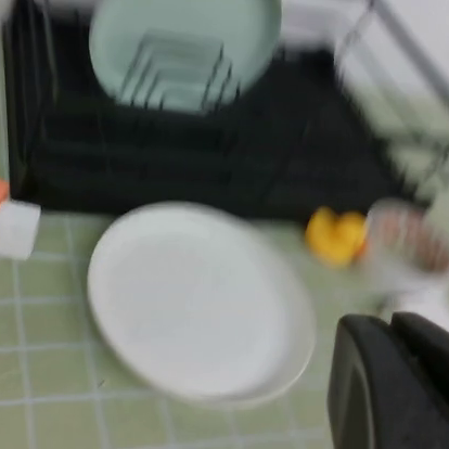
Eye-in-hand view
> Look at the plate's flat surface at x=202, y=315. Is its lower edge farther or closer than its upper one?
Closer.
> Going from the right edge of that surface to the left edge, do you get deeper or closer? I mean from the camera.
Closer.
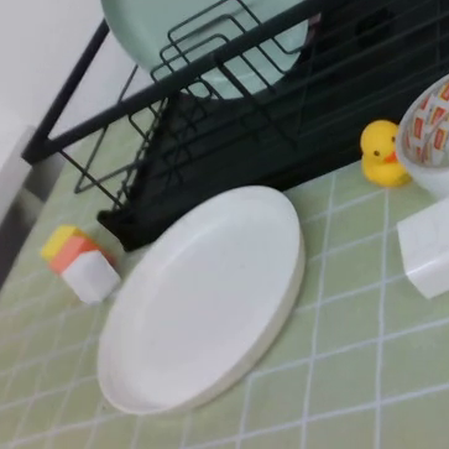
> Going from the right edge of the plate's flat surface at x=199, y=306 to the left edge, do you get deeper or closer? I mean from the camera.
Deeper.
